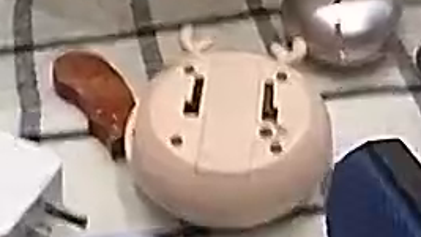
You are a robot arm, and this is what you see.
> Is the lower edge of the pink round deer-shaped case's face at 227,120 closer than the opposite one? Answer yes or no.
yes
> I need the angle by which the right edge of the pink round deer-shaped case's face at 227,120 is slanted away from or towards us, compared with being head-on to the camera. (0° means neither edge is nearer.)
4 deg away from us
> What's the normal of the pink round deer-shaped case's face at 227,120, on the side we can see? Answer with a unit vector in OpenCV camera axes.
[0.03, -0.67, -0.75]
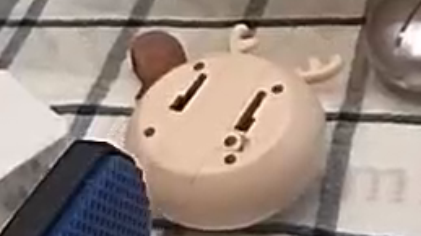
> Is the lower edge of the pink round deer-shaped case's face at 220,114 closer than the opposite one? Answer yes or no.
yes
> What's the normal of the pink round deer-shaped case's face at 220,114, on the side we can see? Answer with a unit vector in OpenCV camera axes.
[-0.24, -0.66, -0.71]
